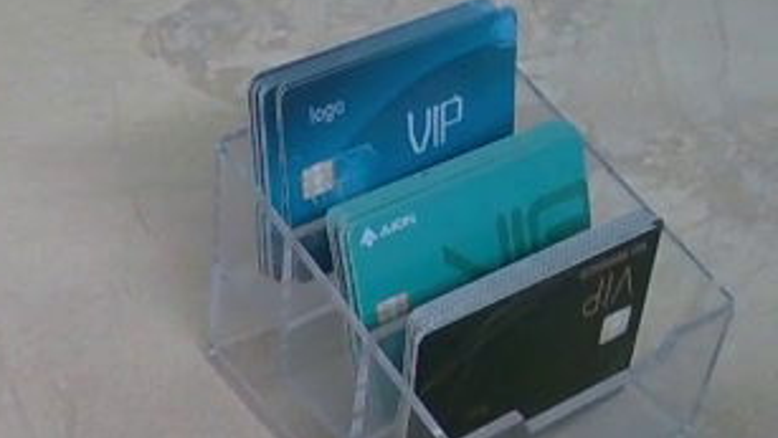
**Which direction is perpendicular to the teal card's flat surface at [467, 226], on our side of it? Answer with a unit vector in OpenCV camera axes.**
[0.70, -0.05, -0.71]

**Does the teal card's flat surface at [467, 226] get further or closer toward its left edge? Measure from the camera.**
closer

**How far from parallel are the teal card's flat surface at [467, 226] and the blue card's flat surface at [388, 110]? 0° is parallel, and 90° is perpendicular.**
13 degrees

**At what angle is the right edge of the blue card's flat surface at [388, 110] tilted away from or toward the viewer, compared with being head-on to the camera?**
away by 47 degrees

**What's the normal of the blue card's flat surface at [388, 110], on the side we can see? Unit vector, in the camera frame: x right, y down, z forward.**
[0.72, 0.17, -0.67]

